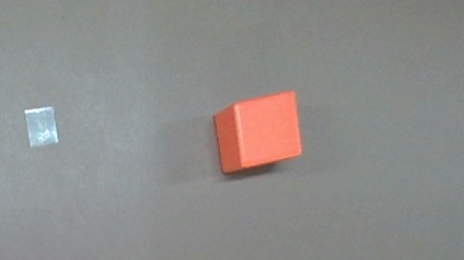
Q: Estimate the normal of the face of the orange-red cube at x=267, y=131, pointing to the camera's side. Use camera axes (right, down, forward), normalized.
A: (0.30, -0.10, -0.95)
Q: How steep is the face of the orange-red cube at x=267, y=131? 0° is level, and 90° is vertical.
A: 3°
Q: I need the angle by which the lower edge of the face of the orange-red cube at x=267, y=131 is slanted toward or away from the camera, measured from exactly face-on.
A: 5° toward
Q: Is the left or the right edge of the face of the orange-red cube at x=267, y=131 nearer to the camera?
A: left
